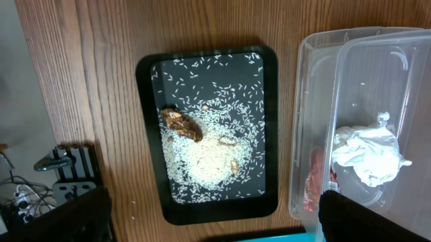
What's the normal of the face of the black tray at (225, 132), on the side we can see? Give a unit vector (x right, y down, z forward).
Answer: [0.04, 0.31, -0.95]
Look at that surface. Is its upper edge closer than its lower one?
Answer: yep
